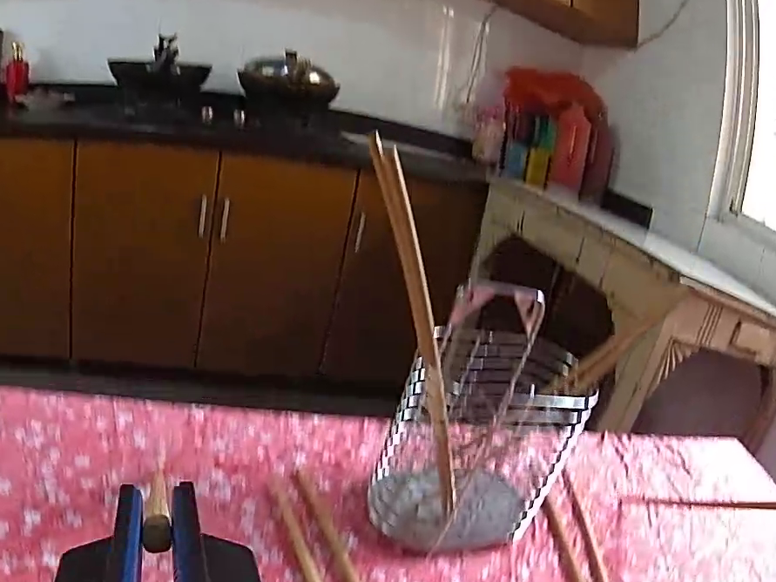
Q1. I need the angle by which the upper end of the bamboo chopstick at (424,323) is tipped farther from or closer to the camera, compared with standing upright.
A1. Closer to the camera by 14 degrees.

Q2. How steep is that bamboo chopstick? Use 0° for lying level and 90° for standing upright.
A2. 61 degrees.

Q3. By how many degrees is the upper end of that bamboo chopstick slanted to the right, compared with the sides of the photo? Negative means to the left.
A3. -11

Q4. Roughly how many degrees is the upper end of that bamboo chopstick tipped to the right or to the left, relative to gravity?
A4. To the left by 26 degrees.

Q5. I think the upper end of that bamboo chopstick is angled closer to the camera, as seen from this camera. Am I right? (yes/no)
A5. Yes.

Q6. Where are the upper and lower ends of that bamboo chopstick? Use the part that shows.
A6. (375,131) and (449,519)

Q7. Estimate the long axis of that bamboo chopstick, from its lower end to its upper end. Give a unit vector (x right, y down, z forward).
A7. x=-0.21, y=-0.88, z=-0.42

